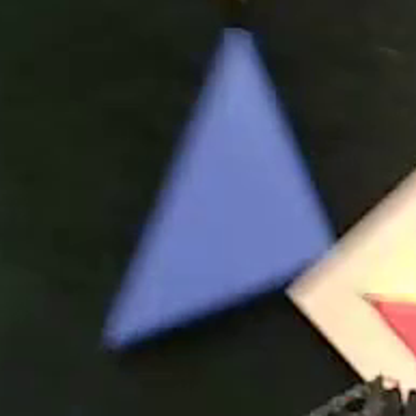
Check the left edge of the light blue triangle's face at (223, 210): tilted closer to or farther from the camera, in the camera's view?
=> farther
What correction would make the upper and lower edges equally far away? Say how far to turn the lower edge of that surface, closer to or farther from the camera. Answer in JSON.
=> {"turn": "farther", "degrees": 7}
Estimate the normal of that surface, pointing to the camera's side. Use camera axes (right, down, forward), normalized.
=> [-0.18, -0.13, -0.98]
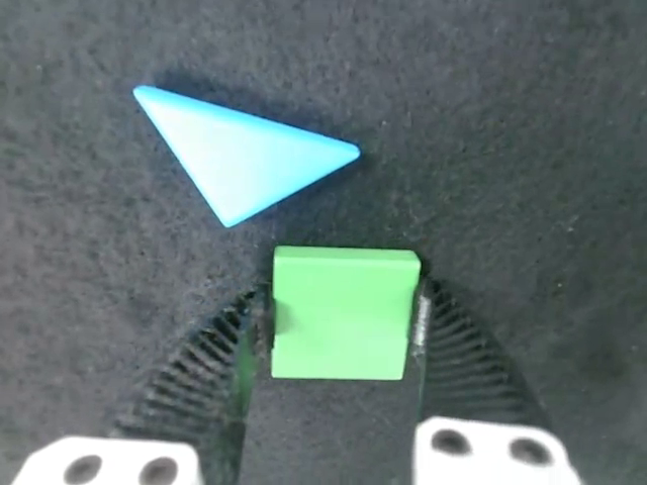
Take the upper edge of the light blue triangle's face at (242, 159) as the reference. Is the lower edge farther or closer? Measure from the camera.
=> farther
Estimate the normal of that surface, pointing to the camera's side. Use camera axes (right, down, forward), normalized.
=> [0.06, 0.38, -0.92]
